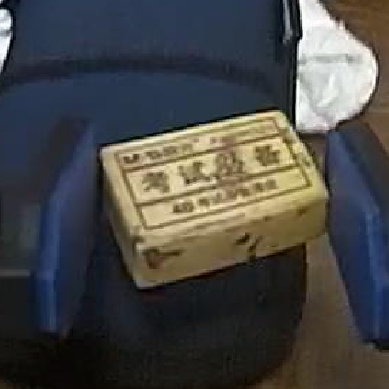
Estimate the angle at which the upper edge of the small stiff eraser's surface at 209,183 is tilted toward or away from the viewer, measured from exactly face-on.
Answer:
44 degrees away from the viewer
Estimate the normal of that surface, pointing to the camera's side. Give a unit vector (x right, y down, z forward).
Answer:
x=-0.01, y=-0.69, z=-0.73
